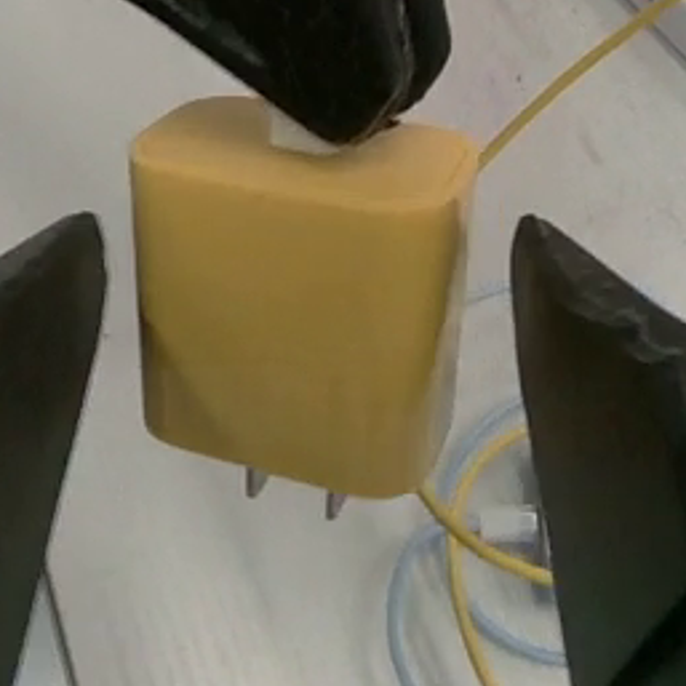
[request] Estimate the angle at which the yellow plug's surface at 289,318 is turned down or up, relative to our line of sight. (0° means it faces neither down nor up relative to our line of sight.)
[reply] Down by 31 degrees
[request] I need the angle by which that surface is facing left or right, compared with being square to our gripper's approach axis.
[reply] Left by 17 degrees
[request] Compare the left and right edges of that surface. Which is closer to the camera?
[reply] Right
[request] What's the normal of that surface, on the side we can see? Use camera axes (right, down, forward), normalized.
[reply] [-0.26, 0.51, -0.82]
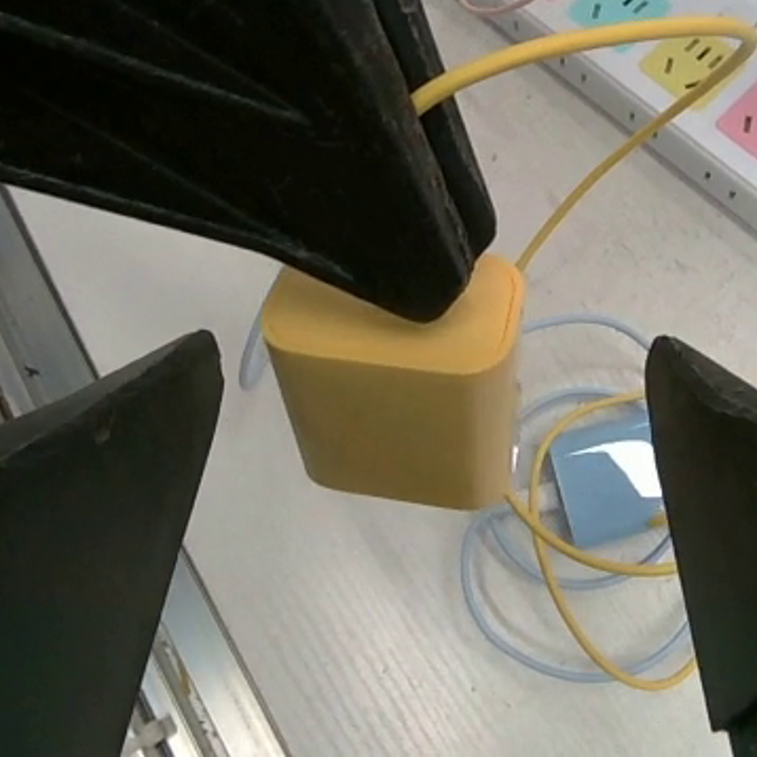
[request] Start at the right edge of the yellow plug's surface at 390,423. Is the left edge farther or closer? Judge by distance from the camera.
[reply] Farther
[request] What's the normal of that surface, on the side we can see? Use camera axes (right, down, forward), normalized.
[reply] [-0.28, 0.76, -0.59]
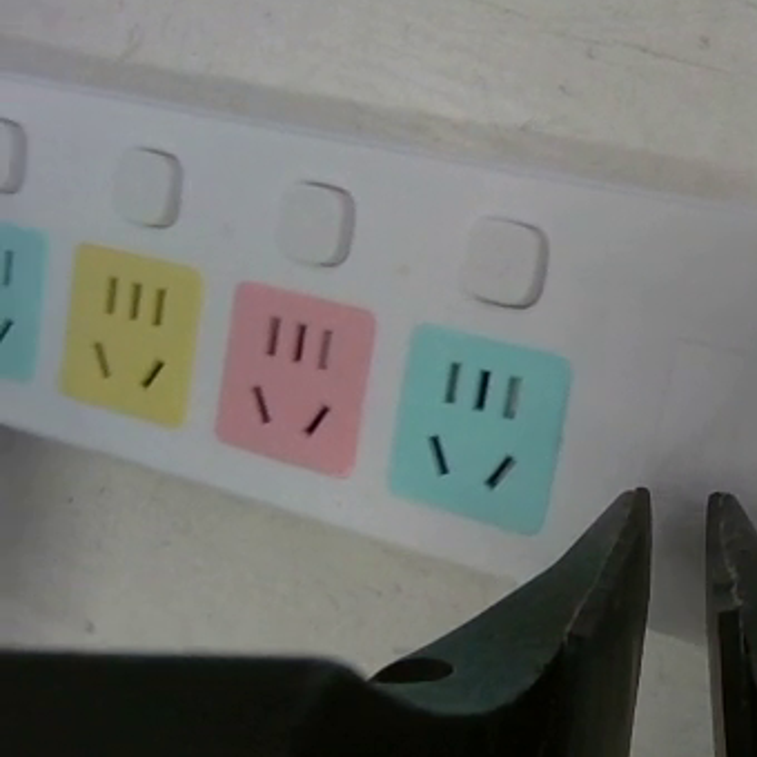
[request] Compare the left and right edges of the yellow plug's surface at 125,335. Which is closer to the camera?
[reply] Right
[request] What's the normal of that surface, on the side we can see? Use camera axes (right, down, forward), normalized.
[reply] [-0.58, 0.01, -0.82]
